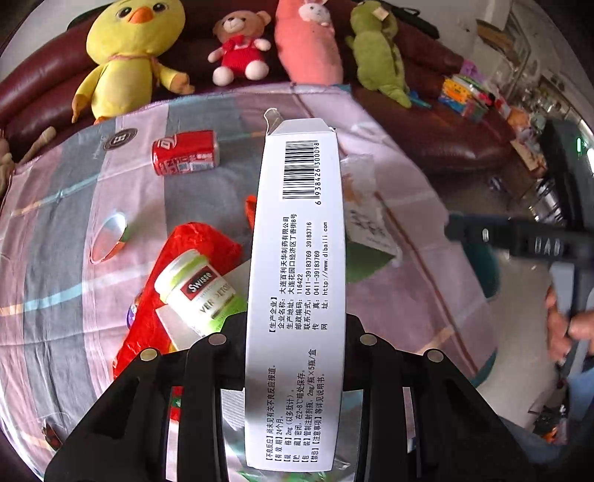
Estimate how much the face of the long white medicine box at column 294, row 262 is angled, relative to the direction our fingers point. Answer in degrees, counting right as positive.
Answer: -7
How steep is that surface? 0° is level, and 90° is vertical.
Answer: 18 deg
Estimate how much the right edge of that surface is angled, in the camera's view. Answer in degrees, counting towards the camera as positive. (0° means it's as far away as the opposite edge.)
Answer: 4
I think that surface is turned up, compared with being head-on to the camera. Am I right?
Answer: Yes
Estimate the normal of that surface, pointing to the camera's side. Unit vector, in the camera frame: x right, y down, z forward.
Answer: (-0.06, -0.31, -0.95)
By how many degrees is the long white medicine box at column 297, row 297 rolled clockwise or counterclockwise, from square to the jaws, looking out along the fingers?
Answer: Clockwise by 1 deg
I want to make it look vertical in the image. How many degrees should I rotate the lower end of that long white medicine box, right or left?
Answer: Turn it right by 1 deg
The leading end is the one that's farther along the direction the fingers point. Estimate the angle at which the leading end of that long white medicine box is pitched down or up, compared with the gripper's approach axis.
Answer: Up by 56 deg
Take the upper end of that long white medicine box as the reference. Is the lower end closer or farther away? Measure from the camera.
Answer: Closer
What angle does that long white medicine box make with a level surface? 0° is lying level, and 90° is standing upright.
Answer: 12 deg
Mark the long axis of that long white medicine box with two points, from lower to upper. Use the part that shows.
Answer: column 292, row 472 and column 298, row 118
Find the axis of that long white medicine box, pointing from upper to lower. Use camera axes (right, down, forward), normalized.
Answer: (-0.01, 0.94, -0.33)
